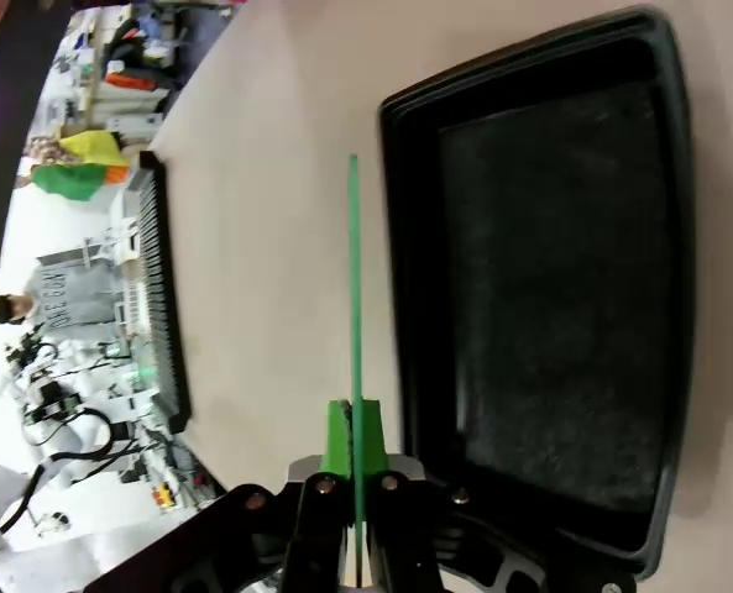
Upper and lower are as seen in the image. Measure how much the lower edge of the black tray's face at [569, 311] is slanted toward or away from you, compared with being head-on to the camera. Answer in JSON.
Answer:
{"direction": "away", "degrees": 8}
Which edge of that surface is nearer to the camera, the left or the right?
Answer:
The right edge
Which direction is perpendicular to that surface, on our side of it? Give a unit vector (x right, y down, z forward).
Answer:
[-0.81, 0.10, -0.58]
